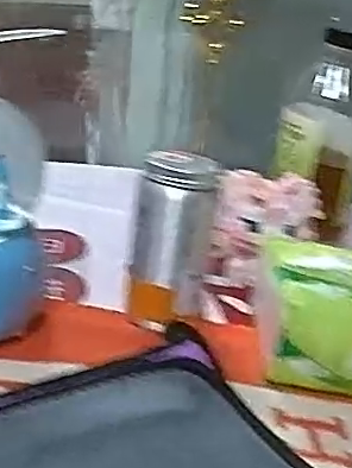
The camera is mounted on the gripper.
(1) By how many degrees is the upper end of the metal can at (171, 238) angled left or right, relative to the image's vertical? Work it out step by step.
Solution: Ends: upper (187, 151); lower (154, 325)
Result: Right by 11 degrees.
